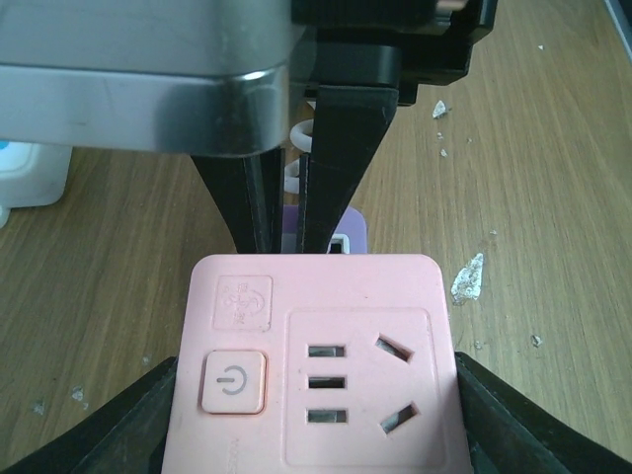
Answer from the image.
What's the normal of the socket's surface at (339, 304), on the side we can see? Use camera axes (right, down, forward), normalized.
x=-0.02, y=-0.47, z=-0.88

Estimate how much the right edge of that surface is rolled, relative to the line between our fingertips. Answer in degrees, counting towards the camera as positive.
0

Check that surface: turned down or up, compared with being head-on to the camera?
up

